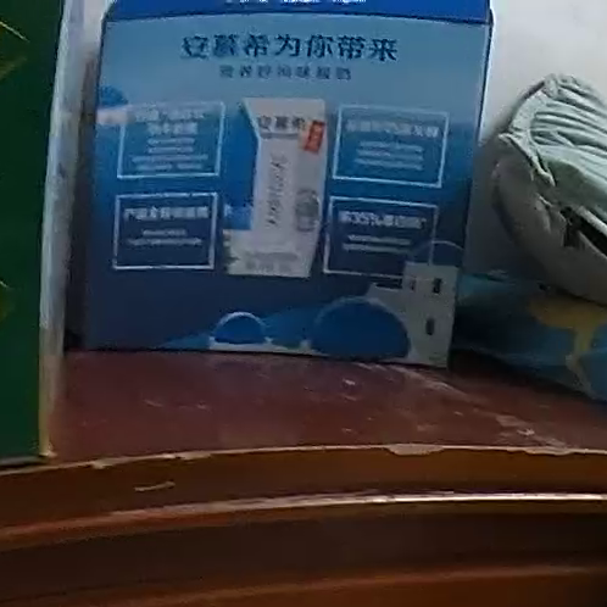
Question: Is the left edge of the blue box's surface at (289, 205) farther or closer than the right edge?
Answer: Farther

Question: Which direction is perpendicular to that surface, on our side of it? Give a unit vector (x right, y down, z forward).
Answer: x=-0.12, y=0.05, z=-0.99

